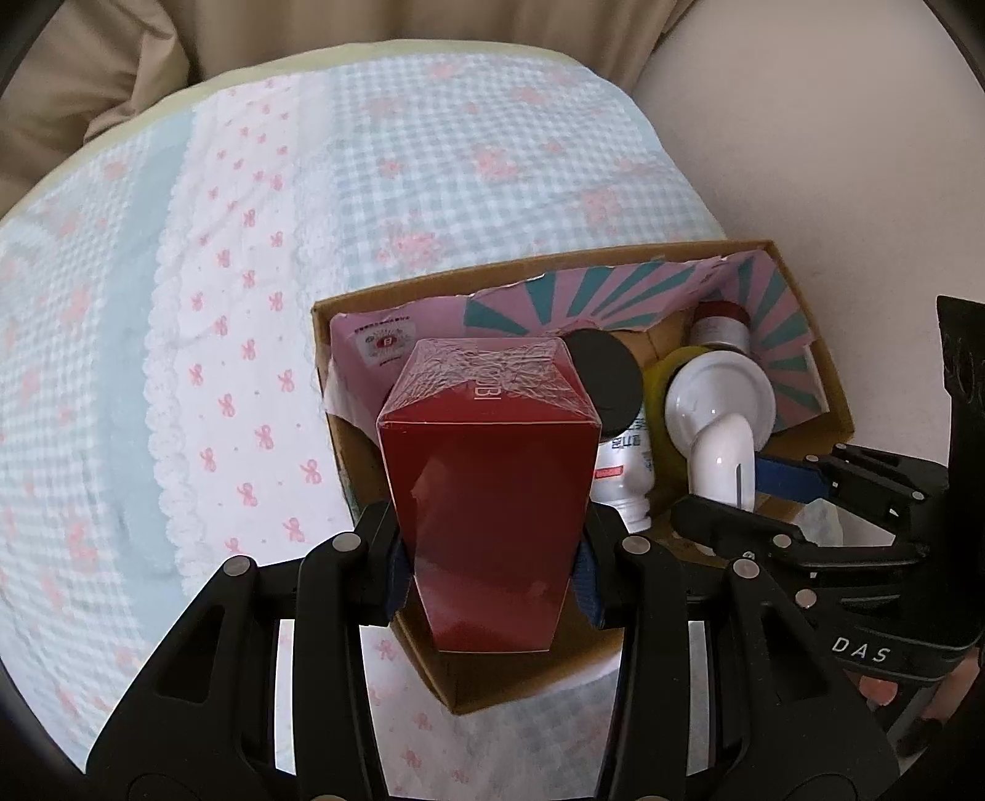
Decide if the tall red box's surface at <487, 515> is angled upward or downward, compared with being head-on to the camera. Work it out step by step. Normal (right, down, forward): x=0.01, y=0.44, z=-0.90
Result: downward
